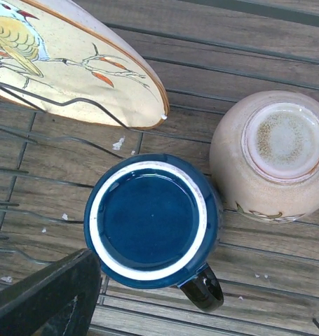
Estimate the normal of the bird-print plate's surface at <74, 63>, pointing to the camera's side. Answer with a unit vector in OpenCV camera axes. [-0.27, 0.95, -0.16]
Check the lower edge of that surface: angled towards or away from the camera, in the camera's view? Away.
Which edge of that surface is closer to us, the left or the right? Right.
